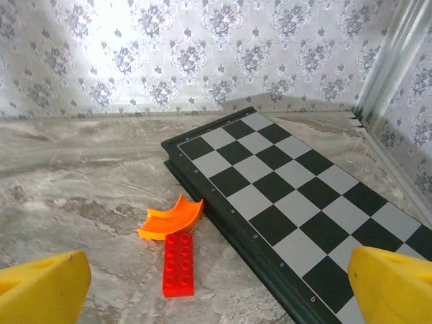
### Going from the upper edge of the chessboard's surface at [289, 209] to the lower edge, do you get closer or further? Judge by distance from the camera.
Closer.

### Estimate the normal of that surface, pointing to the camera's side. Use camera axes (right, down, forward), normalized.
(0.01, -0.72, -0.69)

